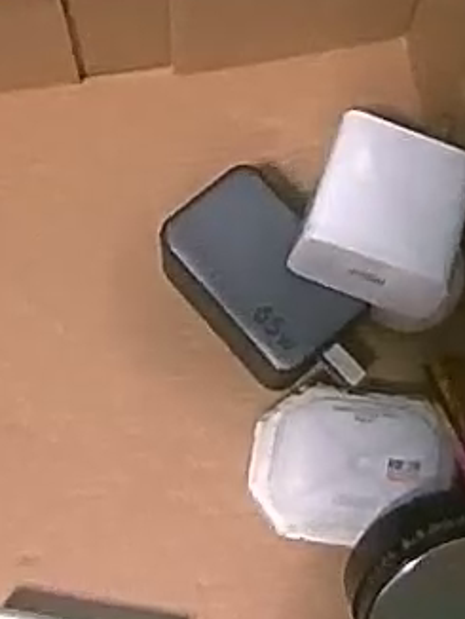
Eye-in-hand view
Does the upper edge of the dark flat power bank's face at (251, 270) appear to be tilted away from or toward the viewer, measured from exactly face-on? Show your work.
Normal (right, down, forward): (0.03, -0.22, -0.98)
Result: away
